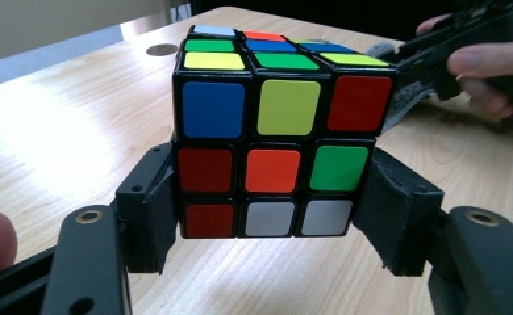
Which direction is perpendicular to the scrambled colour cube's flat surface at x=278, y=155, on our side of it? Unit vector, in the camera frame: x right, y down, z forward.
(0.11, 0.47, -0.87)
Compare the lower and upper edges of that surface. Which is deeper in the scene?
the lower edge
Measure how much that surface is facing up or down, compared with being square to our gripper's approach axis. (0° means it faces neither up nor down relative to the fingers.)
11° down
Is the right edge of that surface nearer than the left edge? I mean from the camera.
no
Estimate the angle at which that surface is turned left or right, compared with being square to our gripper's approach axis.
3° right
